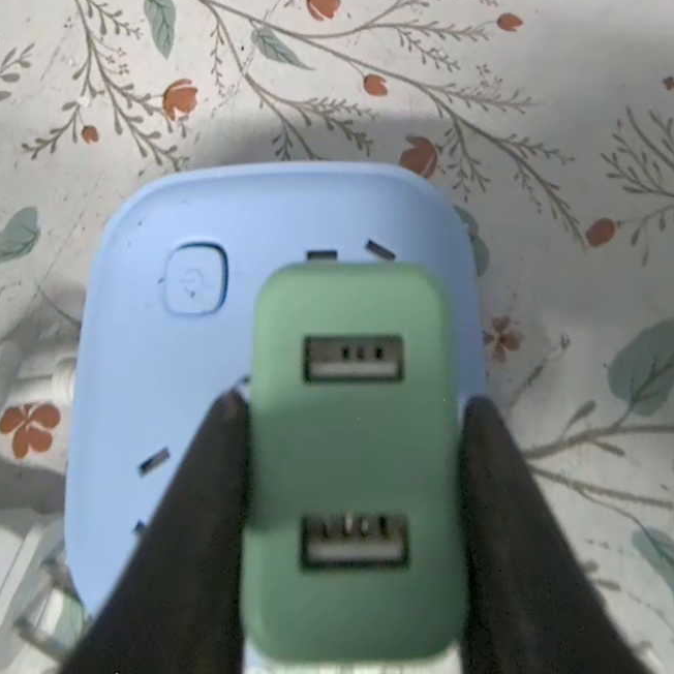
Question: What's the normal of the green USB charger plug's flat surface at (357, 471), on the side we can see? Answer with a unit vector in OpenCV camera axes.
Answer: (-0.02, 0.00, -1.00)

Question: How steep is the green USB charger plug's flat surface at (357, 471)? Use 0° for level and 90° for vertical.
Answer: 10°

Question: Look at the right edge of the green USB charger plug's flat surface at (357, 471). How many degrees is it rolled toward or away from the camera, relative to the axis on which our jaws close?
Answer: 0°

